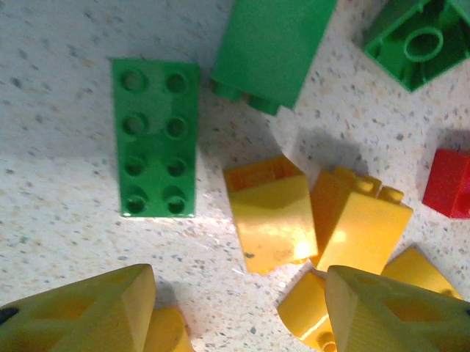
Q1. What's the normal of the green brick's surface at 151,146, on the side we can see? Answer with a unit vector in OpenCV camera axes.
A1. [0.15, 0.28, -0.95]

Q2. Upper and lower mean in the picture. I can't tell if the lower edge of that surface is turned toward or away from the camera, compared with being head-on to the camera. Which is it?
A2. away

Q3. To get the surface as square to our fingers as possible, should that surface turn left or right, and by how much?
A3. turn it 10° left

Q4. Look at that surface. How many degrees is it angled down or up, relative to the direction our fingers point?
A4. 10° up

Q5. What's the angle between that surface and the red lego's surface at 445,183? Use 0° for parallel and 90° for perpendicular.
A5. 88°

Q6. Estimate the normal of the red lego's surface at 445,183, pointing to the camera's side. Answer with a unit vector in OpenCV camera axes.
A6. [-0.98, -0.02, -0.21]

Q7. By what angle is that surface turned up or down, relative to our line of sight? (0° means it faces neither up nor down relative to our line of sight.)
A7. 0°

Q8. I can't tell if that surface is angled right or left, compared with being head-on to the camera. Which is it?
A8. left

